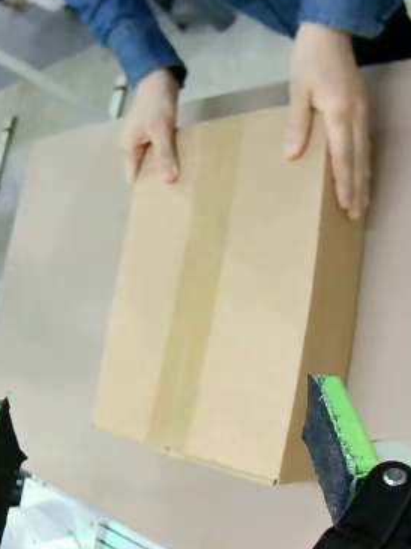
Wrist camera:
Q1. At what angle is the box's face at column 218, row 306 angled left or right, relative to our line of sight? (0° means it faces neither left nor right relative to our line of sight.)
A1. 38 degrees left

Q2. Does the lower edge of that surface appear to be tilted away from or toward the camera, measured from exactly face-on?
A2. toward

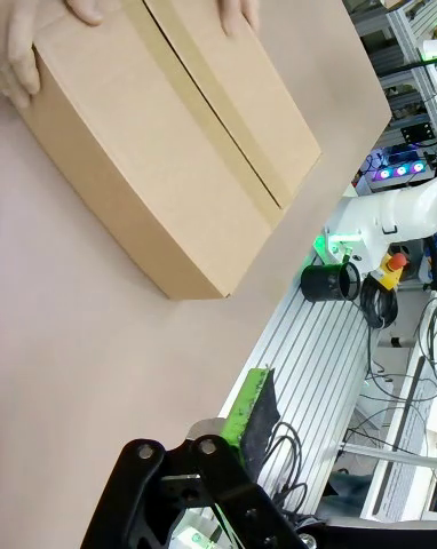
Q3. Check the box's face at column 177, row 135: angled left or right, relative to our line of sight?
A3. right

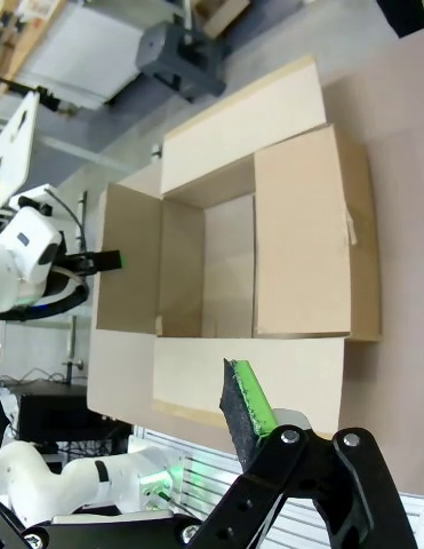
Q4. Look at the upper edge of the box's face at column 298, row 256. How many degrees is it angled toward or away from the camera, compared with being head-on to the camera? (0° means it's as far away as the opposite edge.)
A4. 12 degrees away

